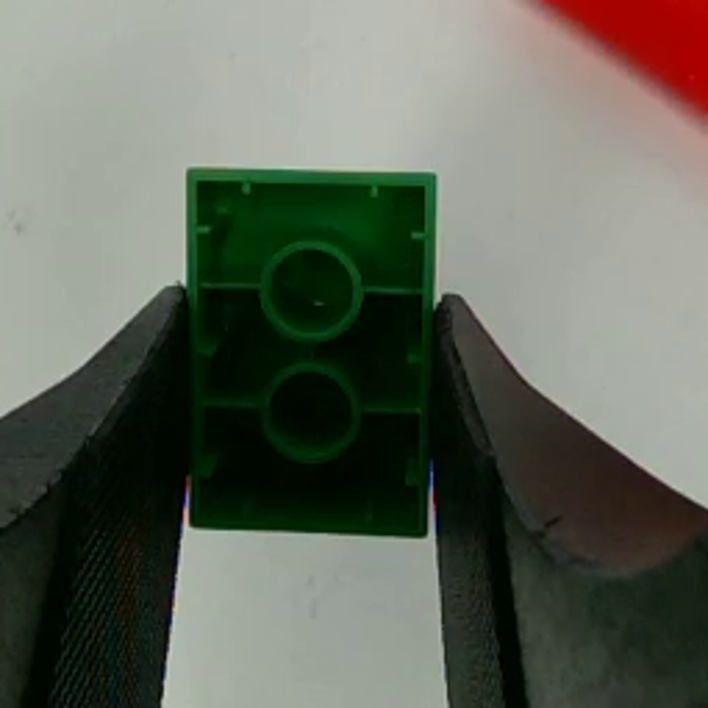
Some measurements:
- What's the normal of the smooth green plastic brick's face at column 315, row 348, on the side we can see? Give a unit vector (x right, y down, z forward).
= [-0.08, 0.21, -0.97]
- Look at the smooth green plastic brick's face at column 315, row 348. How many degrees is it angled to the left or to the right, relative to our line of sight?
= Left by 7 degrees.
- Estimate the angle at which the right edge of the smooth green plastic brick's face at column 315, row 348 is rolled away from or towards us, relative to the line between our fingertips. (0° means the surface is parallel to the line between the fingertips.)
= Towards by 4 degrees.
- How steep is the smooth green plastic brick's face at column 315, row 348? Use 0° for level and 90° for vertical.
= 27 degrees.
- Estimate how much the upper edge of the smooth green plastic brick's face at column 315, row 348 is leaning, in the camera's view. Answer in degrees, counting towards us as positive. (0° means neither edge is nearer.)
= 12
